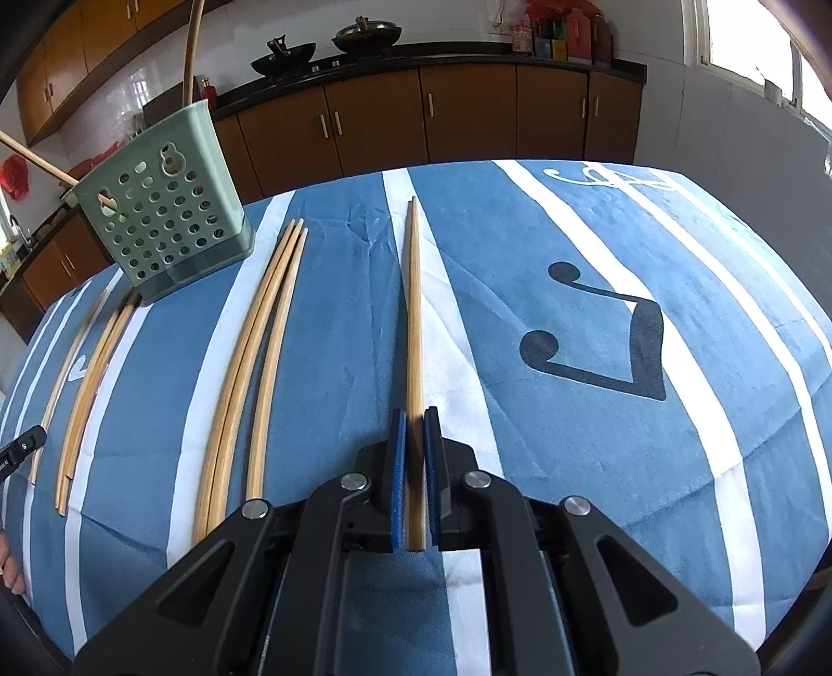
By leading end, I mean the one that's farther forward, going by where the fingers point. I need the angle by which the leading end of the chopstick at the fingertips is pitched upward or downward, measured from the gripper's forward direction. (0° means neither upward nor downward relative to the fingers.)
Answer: Upward by 32°
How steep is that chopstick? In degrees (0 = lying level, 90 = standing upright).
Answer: 2°
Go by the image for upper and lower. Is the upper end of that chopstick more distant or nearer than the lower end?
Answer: More distant
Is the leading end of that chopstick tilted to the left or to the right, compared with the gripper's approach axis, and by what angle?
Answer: 0°
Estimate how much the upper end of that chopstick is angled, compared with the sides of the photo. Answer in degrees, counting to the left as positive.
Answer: 0
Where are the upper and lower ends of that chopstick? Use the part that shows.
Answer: (413,196) and (415,550)
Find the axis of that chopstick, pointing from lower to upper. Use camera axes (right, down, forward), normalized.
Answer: (-0.01, -0.73, 0.68)
